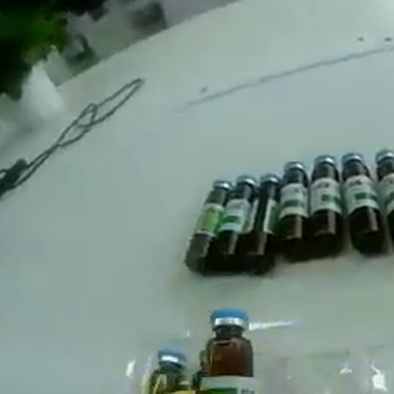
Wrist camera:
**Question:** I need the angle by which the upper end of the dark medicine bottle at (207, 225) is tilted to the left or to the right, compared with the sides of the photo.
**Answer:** Right by 19°

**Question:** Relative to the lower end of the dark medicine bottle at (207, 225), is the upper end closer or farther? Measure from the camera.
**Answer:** Farther

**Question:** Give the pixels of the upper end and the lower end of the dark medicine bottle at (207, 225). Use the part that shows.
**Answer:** (222, 180) and (192, 270)

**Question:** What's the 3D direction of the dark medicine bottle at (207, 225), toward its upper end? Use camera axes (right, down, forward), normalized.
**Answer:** x=0.29, y=-0.74, z=0.61

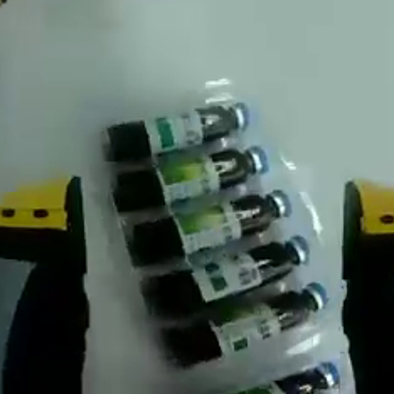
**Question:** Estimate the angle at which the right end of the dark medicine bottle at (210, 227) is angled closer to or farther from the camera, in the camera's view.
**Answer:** Farther by 12°

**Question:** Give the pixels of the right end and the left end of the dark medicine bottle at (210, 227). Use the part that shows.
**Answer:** (289, 201) and (129, 247)

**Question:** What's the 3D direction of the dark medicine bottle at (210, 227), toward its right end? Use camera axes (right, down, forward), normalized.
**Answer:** x=0.94, y=-0.27, z=0.19

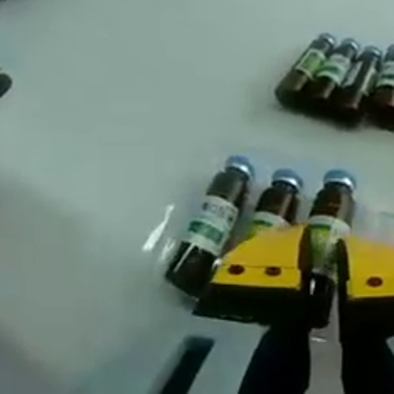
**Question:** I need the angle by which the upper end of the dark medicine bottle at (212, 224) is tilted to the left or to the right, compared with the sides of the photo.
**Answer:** Right by 25°

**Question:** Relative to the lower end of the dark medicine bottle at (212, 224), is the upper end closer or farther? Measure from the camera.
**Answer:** Farther

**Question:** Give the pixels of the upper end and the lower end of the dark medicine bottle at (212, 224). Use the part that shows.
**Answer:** (244, 157) and (182, 291)

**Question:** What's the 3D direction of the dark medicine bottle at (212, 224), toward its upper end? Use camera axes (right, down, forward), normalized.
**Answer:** x=0.43, y=-0.80, z=0.42

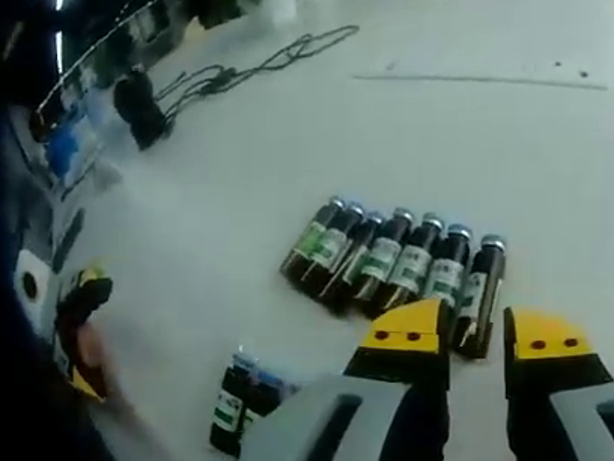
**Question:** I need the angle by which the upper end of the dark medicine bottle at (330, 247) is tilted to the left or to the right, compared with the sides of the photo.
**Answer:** Right by 28°

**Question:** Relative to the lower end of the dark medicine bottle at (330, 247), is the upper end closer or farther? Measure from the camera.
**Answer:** Farther

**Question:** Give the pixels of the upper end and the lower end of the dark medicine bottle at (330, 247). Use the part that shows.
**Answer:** (356, 202) and (307, 293)

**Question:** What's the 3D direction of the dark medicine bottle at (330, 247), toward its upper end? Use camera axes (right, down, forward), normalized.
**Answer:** x=0.52, y=-0.80, z=0.29

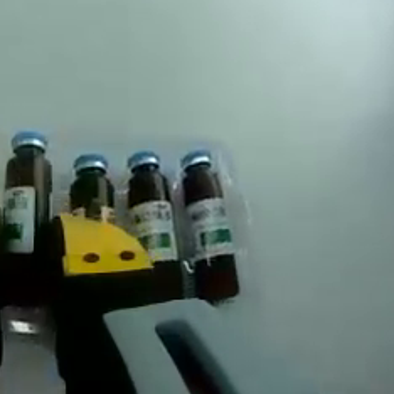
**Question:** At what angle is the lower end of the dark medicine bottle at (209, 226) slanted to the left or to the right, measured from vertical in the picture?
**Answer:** Right by 11°

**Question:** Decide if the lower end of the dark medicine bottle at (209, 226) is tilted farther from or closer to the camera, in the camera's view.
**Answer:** Closer

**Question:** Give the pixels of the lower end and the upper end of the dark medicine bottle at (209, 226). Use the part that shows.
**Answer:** (222, 301) and (192, 152)

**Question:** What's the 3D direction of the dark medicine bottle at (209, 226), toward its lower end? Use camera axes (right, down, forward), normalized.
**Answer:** x=0.22, y=0.90, z=-0.38

